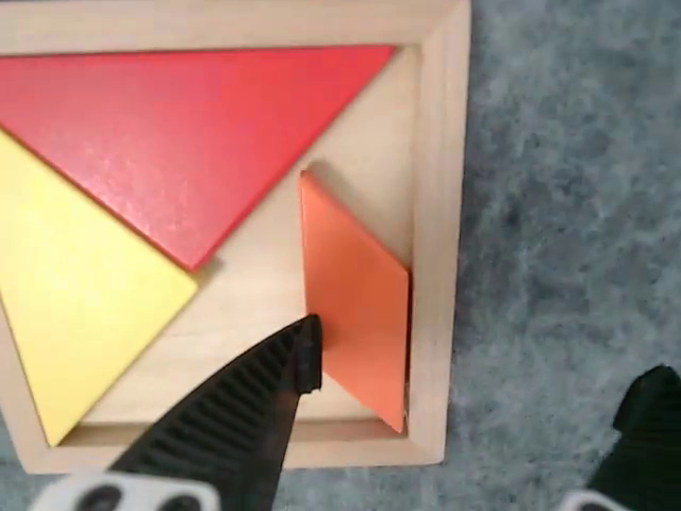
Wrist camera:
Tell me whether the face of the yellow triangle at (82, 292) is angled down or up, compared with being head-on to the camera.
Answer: down
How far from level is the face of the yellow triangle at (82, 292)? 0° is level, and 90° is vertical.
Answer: 2 degrees
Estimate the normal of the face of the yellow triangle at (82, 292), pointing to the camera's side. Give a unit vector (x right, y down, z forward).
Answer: (-0.03, 0.38, -0.93)
